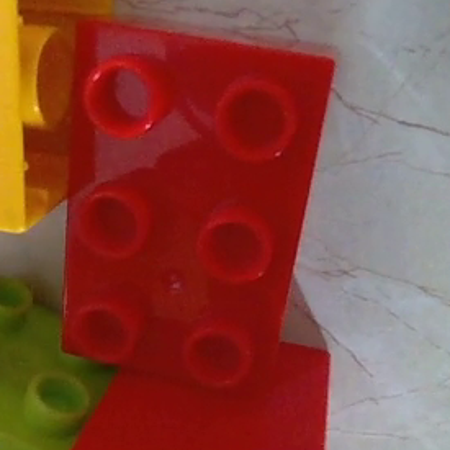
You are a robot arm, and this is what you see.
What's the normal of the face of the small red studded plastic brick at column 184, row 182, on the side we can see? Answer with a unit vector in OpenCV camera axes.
x=-0.16, y=0.33, z=-0.93
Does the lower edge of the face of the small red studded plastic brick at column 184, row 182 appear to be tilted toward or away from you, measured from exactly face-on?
Away from me.
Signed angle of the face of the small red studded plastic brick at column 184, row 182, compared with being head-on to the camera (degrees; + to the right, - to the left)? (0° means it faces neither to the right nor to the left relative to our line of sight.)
-13
